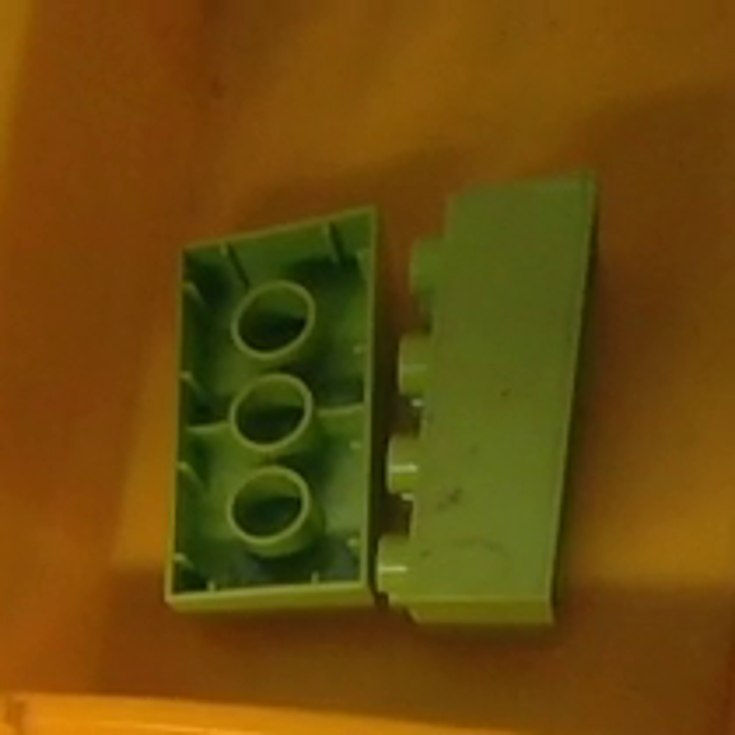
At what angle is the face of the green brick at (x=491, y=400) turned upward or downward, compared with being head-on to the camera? 20 deg up
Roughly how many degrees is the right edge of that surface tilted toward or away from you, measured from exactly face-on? 5 deg toward
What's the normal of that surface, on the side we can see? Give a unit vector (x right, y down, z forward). x=-0.15, y=-0.36, z=-0.92
